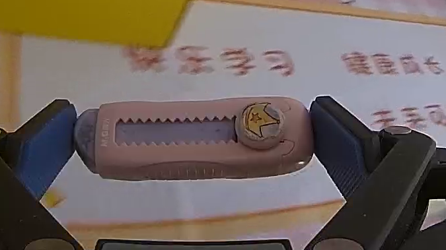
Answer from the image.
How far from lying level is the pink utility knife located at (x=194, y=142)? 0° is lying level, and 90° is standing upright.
21 degrees
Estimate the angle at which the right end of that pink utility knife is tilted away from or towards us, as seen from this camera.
away by 2 degrees
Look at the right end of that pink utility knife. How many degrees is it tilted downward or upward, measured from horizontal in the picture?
up by 3 degrees
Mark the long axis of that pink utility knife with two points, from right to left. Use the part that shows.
(x=314, y=133) and (x=74, y=146)
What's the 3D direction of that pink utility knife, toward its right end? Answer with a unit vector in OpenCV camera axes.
(0.99, -0.06, 0.09)
